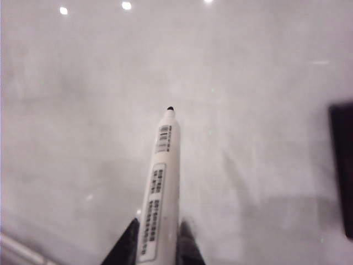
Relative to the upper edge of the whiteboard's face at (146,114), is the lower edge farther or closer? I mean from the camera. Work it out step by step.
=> Normal (right, down, forward): x=-0.49, y=0.22, z=-0.84
Result: Farther
